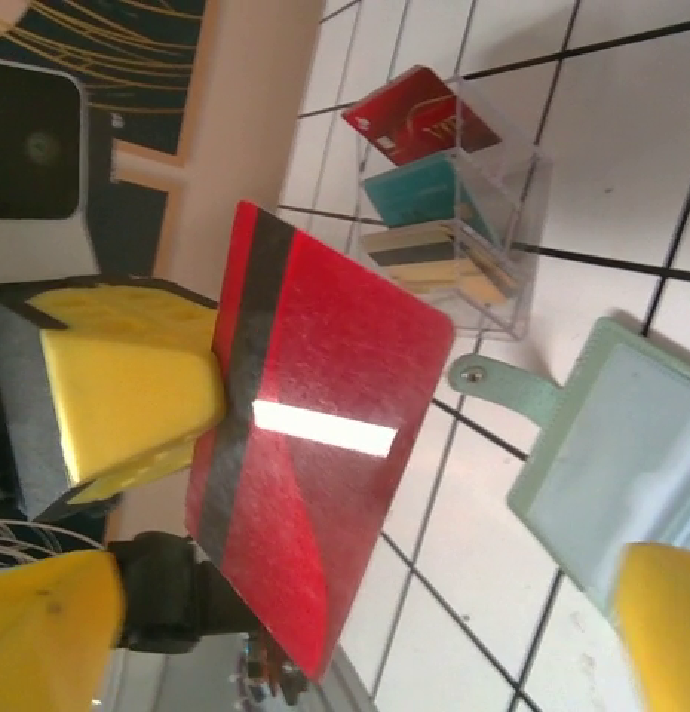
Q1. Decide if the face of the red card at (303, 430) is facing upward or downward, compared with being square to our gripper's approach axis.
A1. upward

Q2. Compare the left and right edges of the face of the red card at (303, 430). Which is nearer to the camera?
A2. the right edge

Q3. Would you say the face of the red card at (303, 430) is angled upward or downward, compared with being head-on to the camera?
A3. downward

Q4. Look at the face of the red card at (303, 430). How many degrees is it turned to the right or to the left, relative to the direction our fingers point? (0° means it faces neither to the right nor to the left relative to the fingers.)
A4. to the left by 39°

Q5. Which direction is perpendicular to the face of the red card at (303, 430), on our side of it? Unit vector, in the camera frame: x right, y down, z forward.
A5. (-0.64, 0.14, -0.76)

